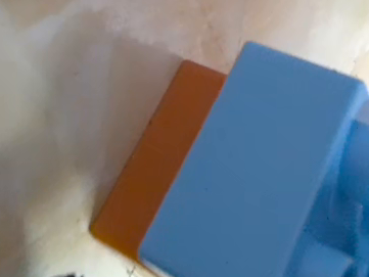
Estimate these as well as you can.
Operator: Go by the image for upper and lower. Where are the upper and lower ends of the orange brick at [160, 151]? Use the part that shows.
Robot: [206, 63] and [110, 247]
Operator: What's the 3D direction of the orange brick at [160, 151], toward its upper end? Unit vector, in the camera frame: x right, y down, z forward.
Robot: x=0.48, y=-0.86, z=0.20
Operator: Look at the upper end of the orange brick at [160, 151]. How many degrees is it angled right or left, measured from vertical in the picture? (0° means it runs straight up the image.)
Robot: right by 27 degrees
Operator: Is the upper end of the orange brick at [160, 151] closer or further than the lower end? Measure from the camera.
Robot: further
